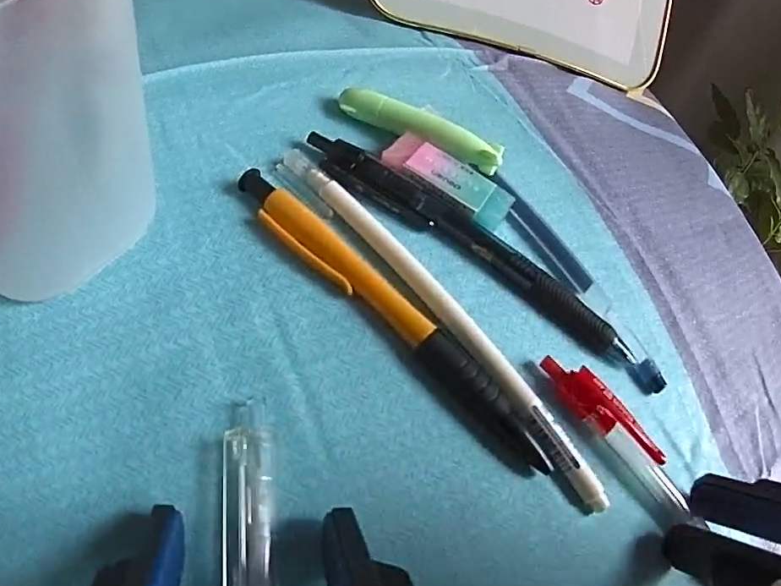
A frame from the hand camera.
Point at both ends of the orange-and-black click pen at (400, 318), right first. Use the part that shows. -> (549, 470) and (239, 178)
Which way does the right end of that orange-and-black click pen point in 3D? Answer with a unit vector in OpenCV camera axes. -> x=0.73, y=0.66, z=-0.20
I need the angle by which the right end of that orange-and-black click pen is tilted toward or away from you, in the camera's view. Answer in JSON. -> {"direction": "toward", "degrees": 10}
